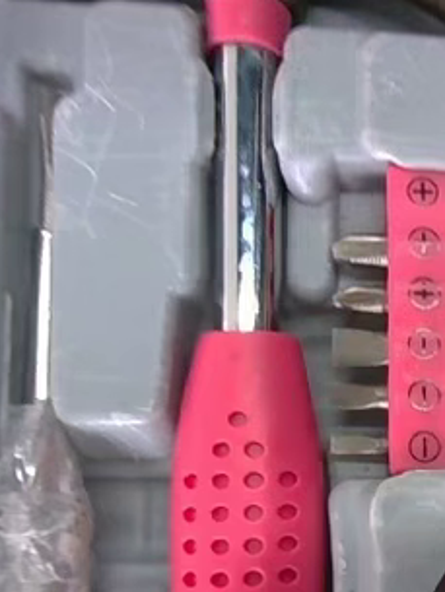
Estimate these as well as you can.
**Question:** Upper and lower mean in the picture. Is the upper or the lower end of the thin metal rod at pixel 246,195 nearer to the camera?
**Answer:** lower

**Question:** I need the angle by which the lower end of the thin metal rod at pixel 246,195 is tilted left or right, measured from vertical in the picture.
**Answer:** 2 degrees right

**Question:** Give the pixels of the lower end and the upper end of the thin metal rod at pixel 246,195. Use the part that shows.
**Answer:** 250,330 and 241,46

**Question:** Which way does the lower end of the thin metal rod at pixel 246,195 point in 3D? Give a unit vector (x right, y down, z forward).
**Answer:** [-0.01, 0.97, -0.24]

